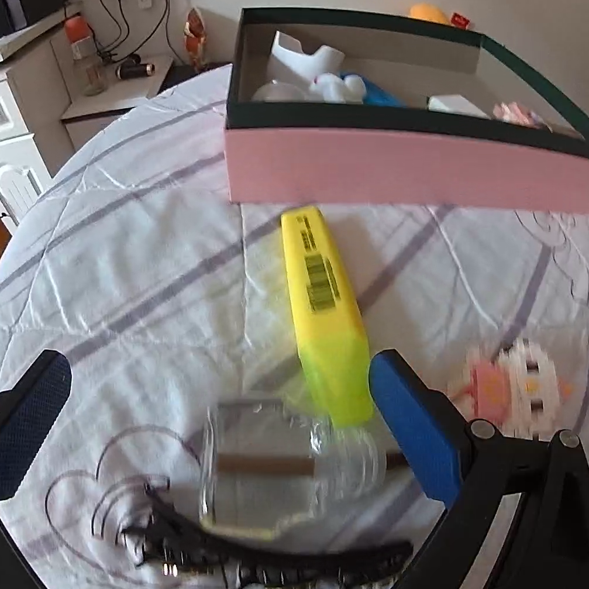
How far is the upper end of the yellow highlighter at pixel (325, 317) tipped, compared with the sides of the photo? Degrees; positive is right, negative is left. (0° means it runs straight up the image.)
-13

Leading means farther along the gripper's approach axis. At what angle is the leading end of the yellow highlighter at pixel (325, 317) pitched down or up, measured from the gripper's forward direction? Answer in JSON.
{"direction": "up", "degrees": 32}

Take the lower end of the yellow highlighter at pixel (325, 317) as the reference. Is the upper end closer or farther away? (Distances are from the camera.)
Farther away

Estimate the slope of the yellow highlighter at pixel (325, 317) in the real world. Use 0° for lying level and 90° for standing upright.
1 degree

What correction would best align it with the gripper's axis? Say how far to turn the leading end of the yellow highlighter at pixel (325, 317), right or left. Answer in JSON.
{"turn": "right", "degrees": 2}

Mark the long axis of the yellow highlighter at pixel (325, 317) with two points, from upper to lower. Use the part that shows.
(297, 208) and (348, 427)

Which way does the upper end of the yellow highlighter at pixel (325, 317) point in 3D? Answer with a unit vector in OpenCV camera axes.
[-0.16, -0.82, 0.55]

